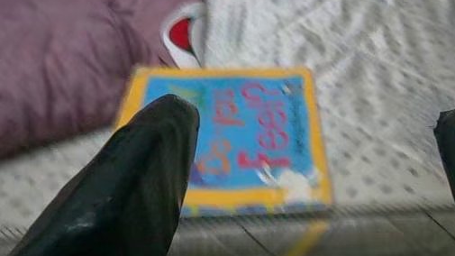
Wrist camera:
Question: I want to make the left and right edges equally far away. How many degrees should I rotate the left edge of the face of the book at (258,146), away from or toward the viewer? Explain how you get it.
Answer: Normal (right, down, forward): x=-0.07, y=-0.63, z=-0.77
Result: turn it 1 deg toward the viewer

